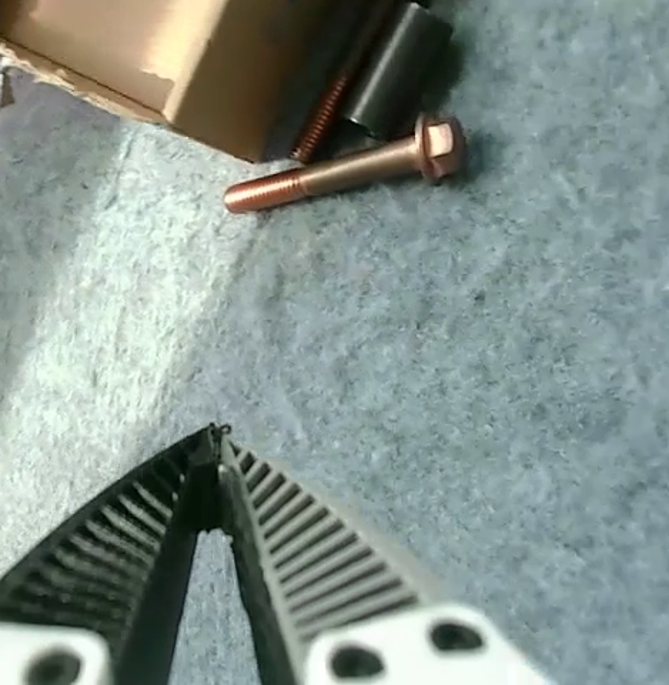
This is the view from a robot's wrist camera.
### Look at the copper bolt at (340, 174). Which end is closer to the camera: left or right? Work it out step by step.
Ends: right (464, 141); left (225, 204)
Axis, left to right (right, down, forward): (0.88, -0.09, -0.46)
Result: right

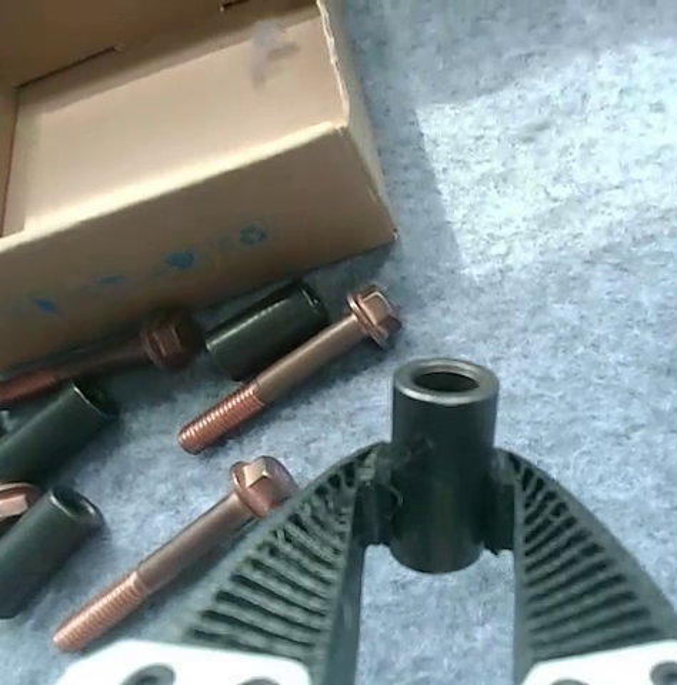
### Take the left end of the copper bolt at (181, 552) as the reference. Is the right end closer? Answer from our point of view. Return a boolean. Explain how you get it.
Ends: right (286, 469); left (59, 649)
Axis, left to right (right, down, forward): (0.76, -0.62, -0.17)
Result: true

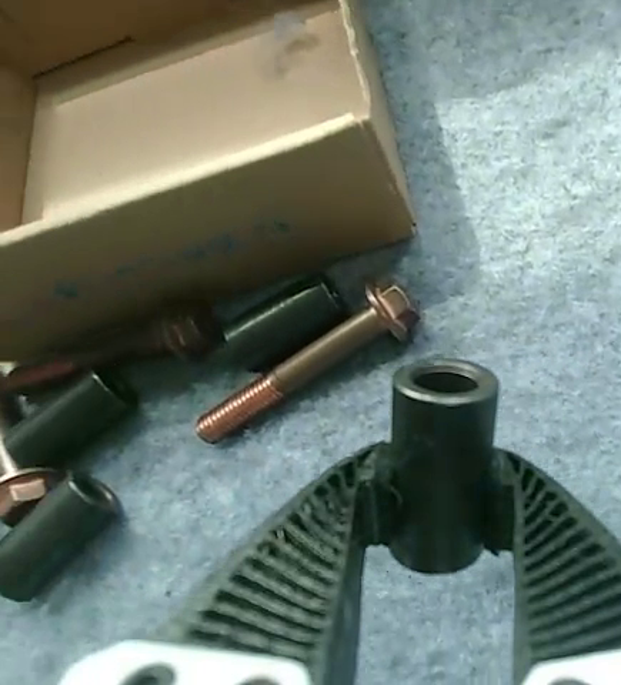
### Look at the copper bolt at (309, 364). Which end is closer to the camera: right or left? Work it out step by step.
Ends: right (409, 298); left (198, 435)
Axis, left to right (right, down, forward): (0.80, -0.54, -0.25)
Result: right

